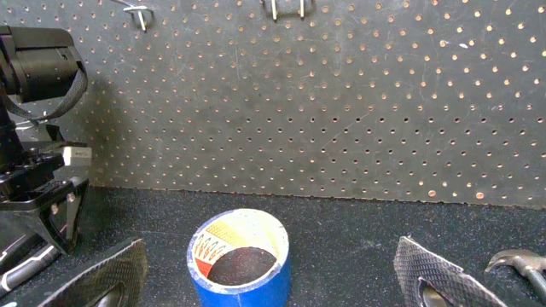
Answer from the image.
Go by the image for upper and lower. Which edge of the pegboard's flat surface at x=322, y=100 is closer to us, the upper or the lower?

Upper

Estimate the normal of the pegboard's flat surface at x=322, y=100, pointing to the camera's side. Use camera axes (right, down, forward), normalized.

x=-0.17, y=0.34, z=-0.92

